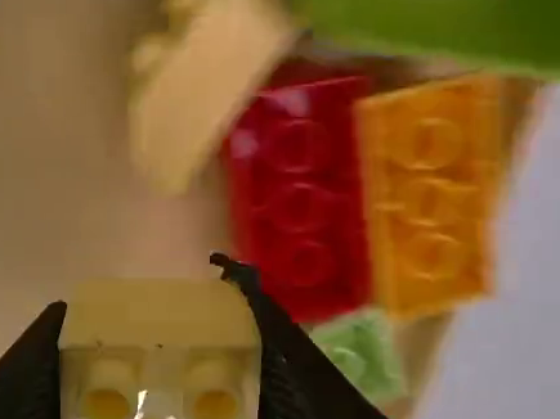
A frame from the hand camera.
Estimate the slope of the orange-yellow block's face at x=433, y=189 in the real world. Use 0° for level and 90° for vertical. 1 degree.
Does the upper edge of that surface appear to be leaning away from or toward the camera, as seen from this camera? Toward the camera.
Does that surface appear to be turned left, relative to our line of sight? Nope.
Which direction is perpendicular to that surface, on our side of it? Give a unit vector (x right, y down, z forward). [0.32, 0.40, -0.86]
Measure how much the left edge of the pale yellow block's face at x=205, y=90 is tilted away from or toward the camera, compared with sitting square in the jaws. 3 degrees toward the camera.
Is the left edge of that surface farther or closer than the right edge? Closer.
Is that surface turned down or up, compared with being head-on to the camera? Down.
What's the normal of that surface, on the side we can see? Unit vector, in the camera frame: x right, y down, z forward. [0.27, 0.40, -0.88]
